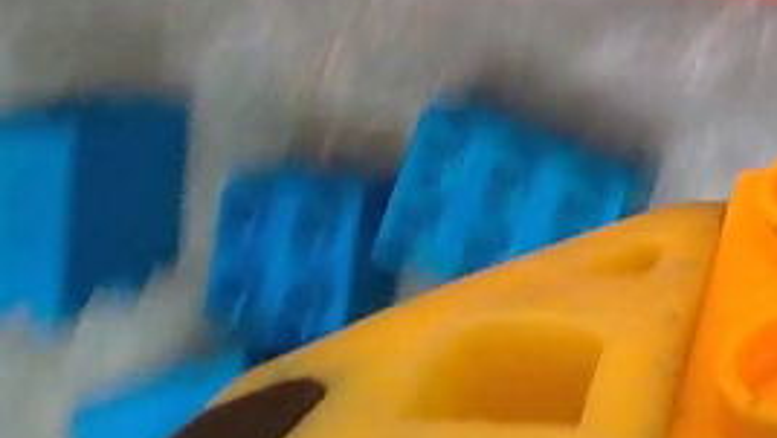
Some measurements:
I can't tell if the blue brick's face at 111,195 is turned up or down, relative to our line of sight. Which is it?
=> Down
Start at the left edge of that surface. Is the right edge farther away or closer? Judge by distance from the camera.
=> Farther away
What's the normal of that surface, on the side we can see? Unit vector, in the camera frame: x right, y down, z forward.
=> x=0.82, y=0.12, z=-0.57
